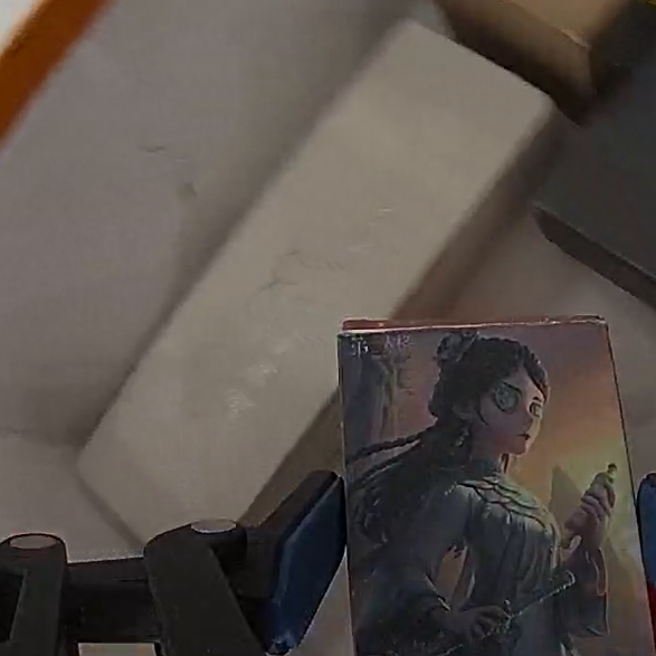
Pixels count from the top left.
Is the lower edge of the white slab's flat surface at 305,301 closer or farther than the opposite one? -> closer
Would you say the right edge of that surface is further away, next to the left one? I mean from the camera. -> nope
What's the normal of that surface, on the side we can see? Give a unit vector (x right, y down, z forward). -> [-0.41, -0.19, -0.89]
